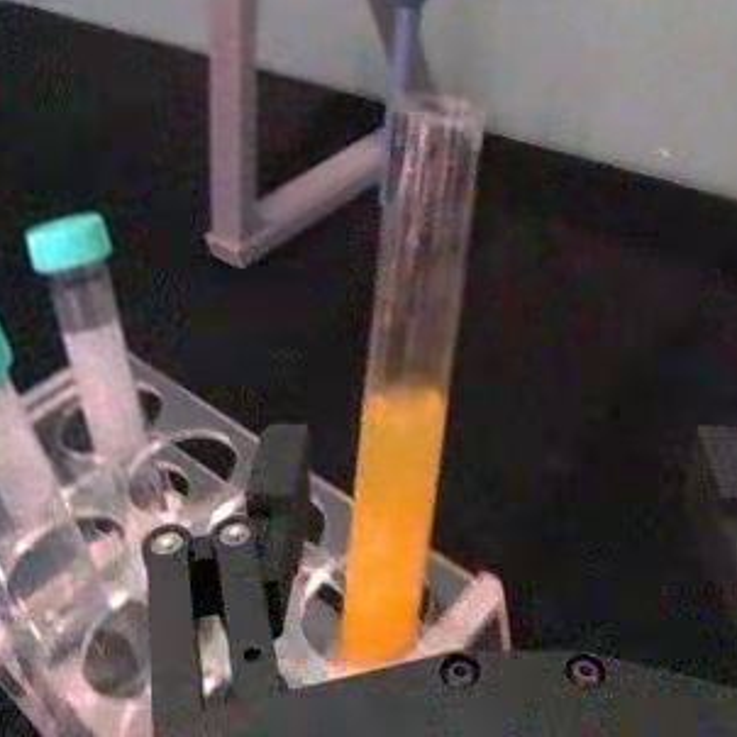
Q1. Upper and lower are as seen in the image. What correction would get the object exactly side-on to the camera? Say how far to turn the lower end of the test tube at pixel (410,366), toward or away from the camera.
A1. Turn it 30° toward the camera

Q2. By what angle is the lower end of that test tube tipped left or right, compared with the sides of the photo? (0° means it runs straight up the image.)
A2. 7° left

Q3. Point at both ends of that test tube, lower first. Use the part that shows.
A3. (372,669) and (444,96)

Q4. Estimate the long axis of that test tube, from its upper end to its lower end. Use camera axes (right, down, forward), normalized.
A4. [-0.09, 0.88, 0.47]

